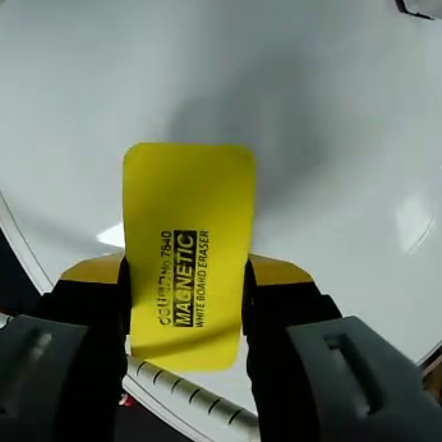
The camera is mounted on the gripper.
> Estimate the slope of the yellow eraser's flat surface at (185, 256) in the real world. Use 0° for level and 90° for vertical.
2°
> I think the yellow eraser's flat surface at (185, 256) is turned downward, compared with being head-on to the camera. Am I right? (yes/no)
Yes
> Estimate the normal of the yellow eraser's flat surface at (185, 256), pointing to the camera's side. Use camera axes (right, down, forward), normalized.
[0.11, 0.26, -0.96]
